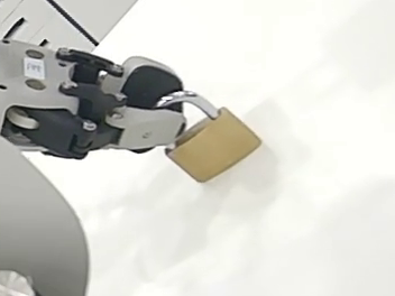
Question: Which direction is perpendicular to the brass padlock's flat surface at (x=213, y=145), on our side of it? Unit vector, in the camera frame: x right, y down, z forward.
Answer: x=0.19, y=0.50, z=-0.85

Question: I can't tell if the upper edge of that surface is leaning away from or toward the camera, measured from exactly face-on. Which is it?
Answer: toward the camera

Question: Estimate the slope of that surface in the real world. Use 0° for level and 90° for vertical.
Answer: 86 degrees

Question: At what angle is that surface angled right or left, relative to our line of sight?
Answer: 14 degrees right

